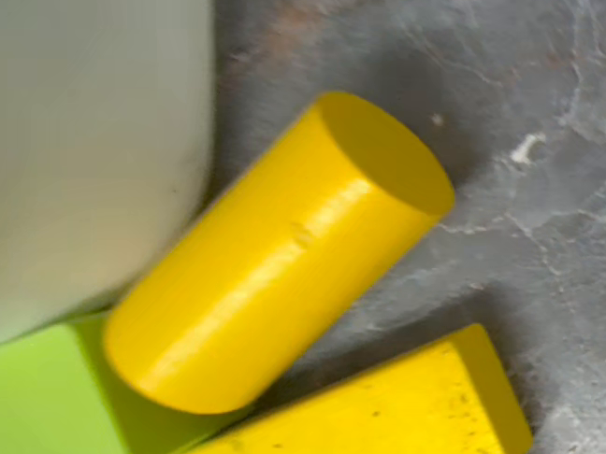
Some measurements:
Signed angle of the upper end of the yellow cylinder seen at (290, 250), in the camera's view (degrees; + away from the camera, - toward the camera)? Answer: -32
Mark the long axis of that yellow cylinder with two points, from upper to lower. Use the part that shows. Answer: (405, 128) and (150, 399)
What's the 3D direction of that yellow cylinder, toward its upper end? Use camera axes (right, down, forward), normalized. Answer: (0.56, -0.68, -0.48)
